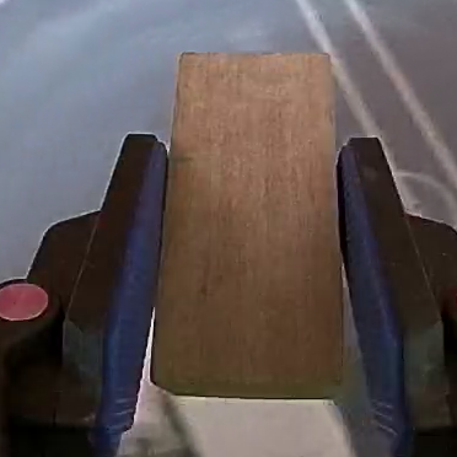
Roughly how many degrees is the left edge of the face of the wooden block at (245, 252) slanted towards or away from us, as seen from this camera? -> away from us by 5 deg
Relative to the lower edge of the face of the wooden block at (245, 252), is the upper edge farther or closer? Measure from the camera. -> farther
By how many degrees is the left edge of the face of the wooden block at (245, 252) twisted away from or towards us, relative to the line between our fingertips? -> away from us by 5 deg
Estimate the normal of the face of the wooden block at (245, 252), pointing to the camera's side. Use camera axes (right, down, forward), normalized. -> x=-0.10, y=-0.31, z=-0.95
